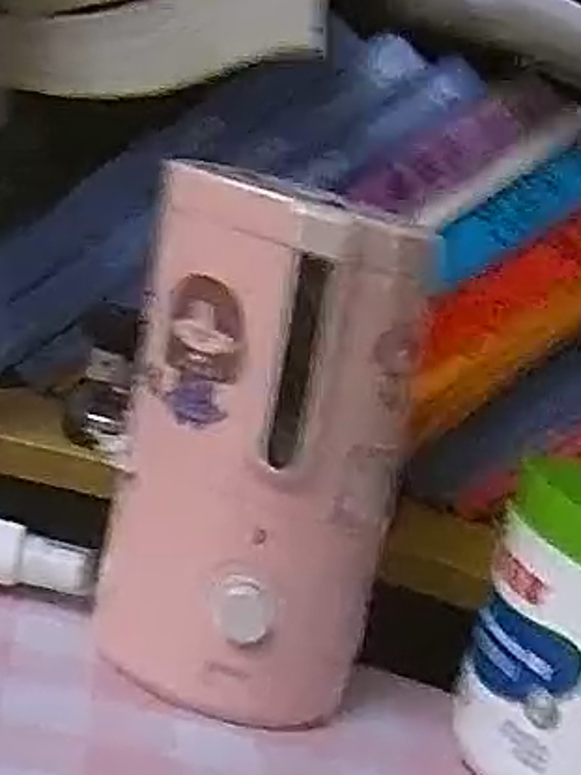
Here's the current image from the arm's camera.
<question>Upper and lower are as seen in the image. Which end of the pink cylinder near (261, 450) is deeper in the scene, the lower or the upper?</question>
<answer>Lower.</answer>
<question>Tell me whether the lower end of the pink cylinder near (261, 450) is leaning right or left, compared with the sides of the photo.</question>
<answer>Left.</answer>
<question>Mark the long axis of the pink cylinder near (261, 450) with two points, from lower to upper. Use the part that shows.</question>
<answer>(212, 714) and (295, 187)</answer>
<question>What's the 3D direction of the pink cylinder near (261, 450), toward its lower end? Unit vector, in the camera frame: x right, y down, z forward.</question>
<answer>(-0.20, 0.96, 0.19)</answer>
